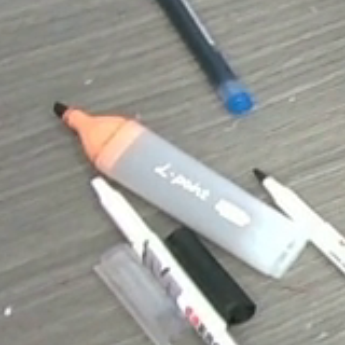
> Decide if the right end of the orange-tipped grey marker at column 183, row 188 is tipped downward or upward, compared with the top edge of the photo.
Down
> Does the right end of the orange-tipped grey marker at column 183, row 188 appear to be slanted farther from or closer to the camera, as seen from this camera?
Closer
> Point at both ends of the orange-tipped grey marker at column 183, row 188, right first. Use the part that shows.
column 295, row 260 and column 55, row 105
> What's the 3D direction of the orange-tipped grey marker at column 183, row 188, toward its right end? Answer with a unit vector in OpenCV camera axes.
[0.77, 0.54, -0.33]
